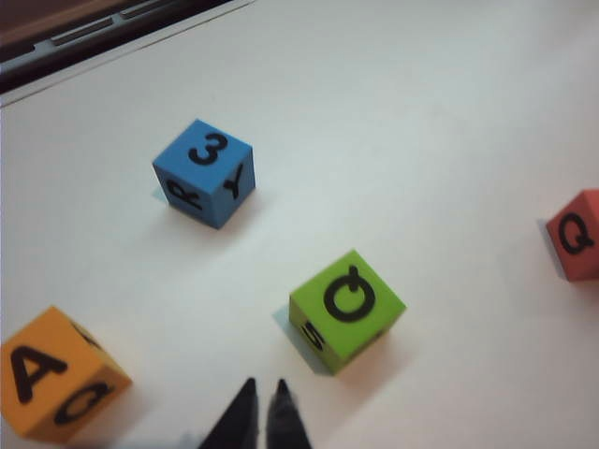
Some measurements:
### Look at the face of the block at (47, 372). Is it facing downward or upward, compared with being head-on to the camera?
upward

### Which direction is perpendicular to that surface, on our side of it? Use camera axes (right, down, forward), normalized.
[0.05, -0.50, -0.86]

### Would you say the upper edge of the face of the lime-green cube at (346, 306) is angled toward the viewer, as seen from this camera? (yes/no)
no

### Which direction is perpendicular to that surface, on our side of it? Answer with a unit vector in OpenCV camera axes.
[0.03, -0.50, -0.87]

